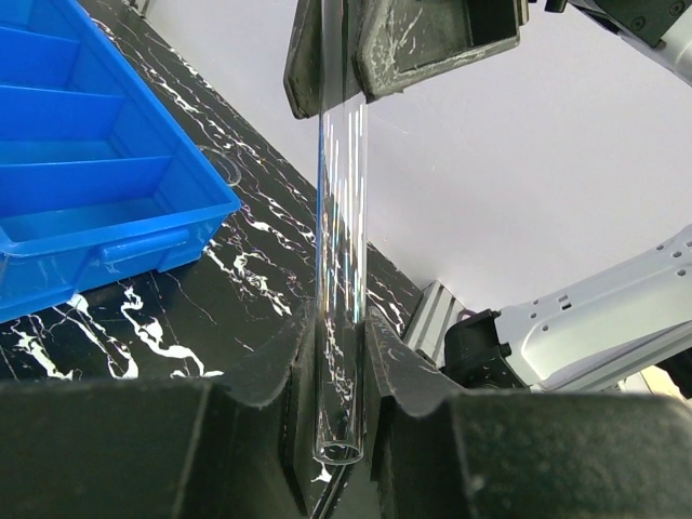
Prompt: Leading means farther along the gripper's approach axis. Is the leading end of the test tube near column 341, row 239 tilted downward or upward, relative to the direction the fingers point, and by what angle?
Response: 36 degrees up

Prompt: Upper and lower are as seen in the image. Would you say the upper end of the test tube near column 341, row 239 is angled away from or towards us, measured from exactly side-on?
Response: away

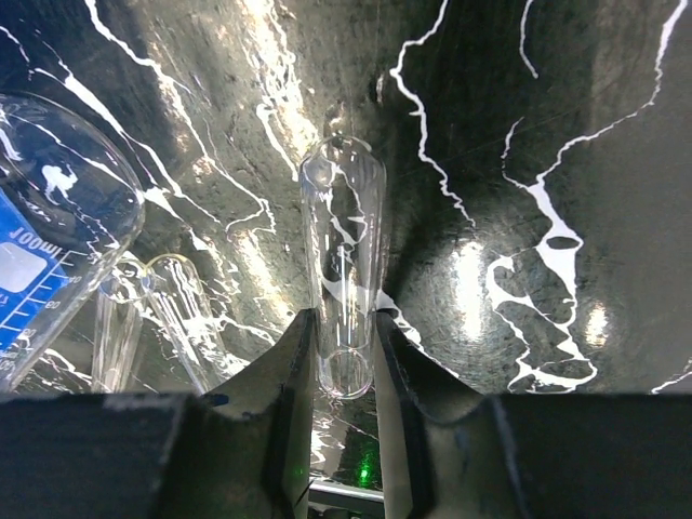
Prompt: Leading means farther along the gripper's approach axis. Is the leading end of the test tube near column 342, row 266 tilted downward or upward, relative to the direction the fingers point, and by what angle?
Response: 73 degrees up

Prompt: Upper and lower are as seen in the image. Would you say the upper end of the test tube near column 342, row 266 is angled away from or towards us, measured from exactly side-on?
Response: towards

